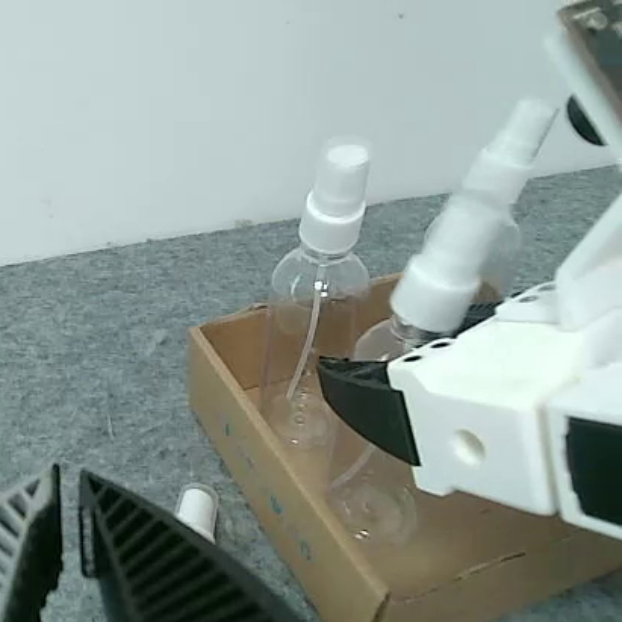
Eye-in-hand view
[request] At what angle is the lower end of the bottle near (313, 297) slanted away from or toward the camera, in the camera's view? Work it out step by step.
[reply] Ends: lower (278, 443); upper (350, 141)
Axis, upper to lower (right, down, forward): [-0.17, 0.75, 0.63]
Result: 40° away
